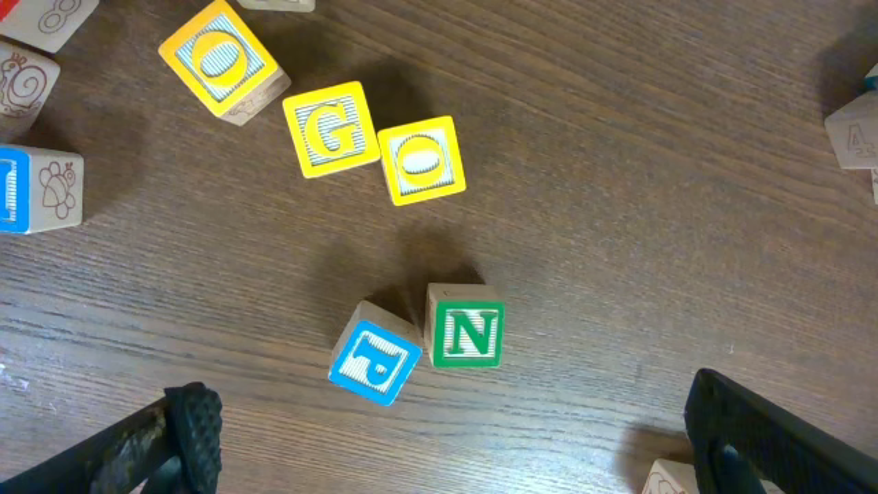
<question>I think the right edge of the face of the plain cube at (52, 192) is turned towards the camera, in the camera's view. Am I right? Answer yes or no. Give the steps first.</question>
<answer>Normal (right, down, forward): [0.98, 0.10, 0.16]
Result: no</answer>
